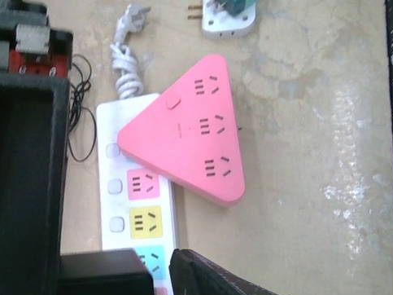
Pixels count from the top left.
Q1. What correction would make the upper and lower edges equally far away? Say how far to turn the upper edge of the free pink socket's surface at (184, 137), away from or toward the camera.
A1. turn it toward the camera by 20°

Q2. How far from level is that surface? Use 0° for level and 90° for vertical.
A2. 3°

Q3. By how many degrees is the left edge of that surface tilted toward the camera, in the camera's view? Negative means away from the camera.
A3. -2

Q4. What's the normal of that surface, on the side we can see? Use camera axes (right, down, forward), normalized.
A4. (0.00, -0.32, -0.95)

